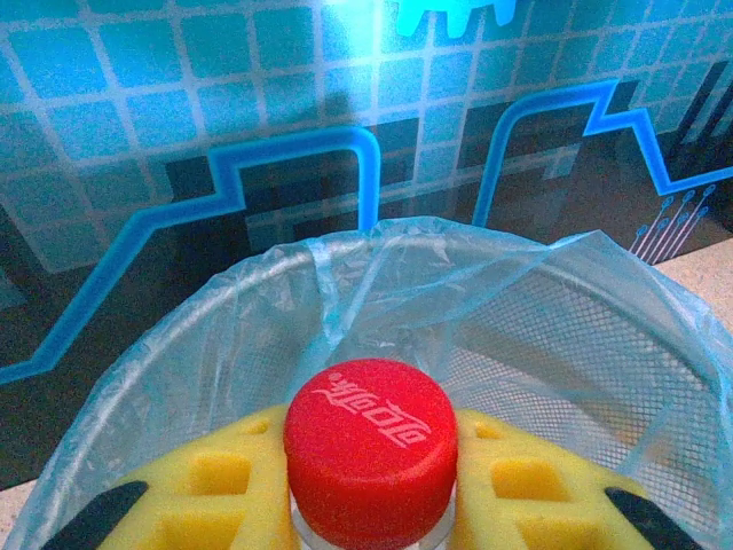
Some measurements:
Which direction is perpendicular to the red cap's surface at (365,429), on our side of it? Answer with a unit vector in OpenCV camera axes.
(-0.04, -0.82, -0.58)

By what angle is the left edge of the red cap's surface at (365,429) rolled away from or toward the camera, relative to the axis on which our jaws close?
away from the camera by 2 deg

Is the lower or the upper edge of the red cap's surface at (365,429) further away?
the upper edge

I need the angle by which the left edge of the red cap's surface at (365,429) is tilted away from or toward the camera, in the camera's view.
away from the camera by 3 deg

